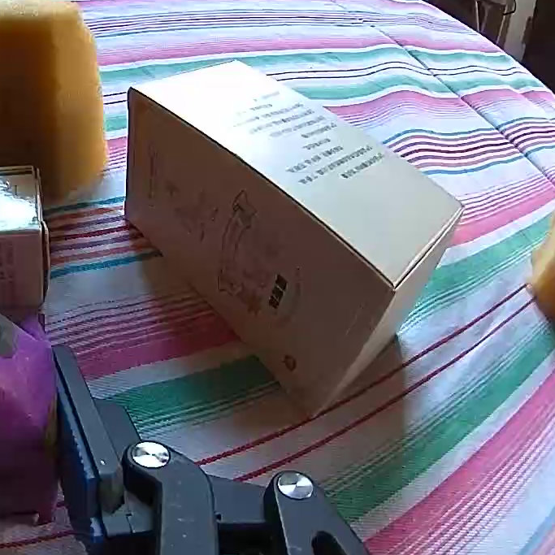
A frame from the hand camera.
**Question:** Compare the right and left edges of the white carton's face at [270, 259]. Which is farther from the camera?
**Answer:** Left

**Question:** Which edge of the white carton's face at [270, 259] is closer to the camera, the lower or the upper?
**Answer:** Upper

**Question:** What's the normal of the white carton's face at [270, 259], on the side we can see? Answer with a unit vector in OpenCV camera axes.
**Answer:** x=-0.64, y=0.38, z=-0.67

